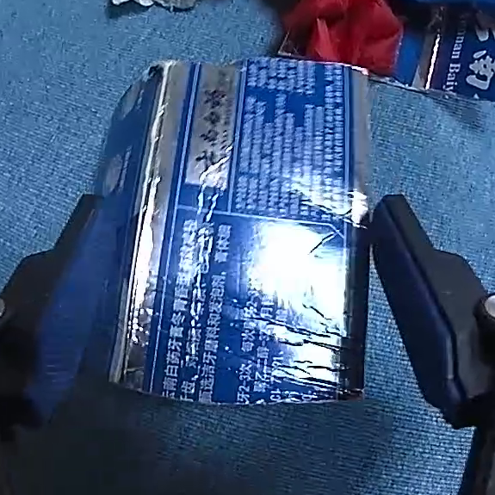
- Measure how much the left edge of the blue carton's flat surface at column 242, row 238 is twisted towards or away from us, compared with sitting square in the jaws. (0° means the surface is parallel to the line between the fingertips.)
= away from us by 1 degree
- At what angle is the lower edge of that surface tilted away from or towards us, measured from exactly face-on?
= towards us by 14 degrees
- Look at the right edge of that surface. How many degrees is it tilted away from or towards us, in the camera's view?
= 0 degrees
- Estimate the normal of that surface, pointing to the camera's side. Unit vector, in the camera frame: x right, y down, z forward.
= (0.01, -0.23, -0.97)
